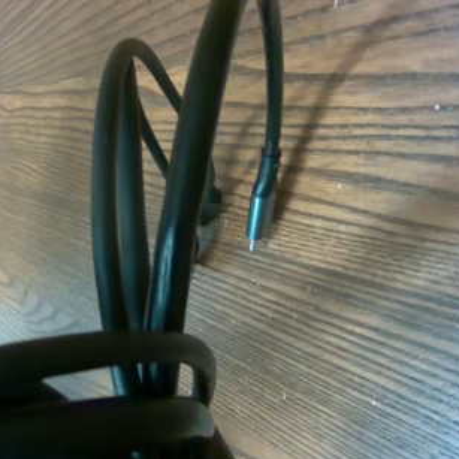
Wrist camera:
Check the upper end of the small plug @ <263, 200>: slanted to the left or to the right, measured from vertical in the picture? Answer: right
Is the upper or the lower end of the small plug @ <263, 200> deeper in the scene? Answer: lower
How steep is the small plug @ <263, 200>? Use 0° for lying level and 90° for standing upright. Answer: 2 deg
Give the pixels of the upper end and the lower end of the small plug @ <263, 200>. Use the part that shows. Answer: <272, 148> and <253, 250>
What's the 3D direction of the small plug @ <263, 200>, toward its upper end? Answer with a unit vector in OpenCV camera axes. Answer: [0.14, -0.90, -0.42]
